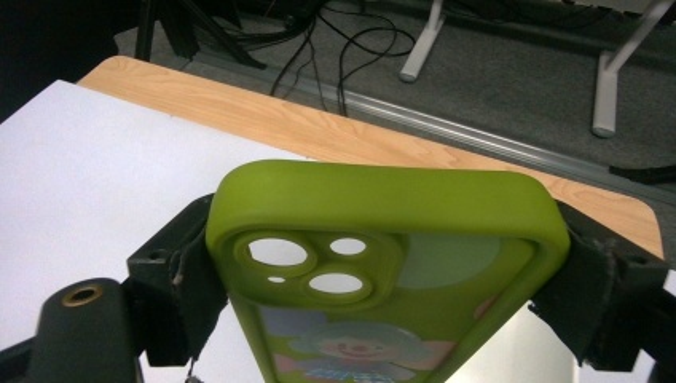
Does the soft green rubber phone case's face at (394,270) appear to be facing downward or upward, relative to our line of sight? downward
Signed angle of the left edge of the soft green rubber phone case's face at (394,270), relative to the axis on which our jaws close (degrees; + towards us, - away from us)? -1
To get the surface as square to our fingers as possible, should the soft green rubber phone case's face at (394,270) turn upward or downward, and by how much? turn it 28° upward
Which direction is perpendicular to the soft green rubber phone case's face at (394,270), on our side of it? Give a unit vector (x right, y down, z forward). x=-0.02, y=0.72, z=-0.70
